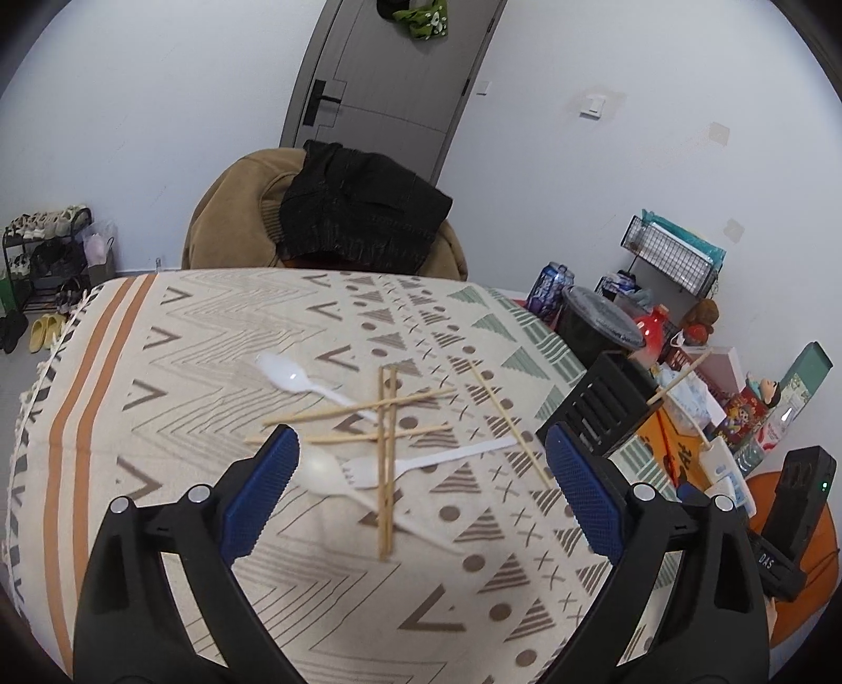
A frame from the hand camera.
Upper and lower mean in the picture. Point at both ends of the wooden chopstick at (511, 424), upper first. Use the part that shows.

(468, 360) and (551, 488)

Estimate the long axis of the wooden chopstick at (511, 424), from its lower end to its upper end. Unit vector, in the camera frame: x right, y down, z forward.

[-0.37, -0.65, 0.66]

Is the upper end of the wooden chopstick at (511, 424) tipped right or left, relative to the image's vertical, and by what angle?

Left by 33°

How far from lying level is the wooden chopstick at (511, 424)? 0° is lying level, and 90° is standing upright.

1°

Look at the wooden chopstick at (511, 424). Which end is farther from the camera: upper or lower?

Upper

